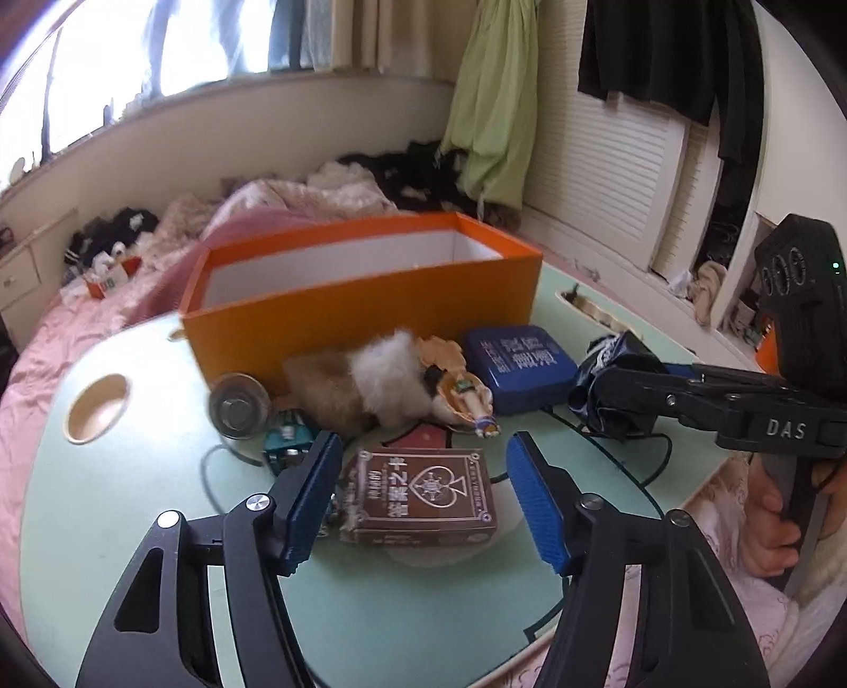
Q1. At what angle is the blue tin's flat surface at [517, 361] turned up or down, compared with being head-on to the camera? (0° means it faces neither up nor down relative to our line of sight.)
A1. Up by 52°

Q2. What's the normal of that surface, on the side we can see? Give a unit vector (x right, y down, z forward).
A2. [0.05, -0.80, -0.59]

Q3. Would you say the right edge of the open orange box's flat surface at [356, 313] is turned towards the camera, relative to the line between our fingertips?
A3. No

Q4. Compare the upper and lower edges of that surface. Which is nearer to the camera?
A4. The upper edge

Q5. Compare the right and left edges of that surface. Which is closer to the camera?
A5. The left edge

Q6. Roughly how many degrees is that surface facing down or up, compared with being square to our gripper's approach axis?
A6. Down by 24°

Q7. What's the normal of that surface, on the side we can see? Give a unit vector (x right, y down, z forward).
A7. [0.45, 0.56, -0.70]

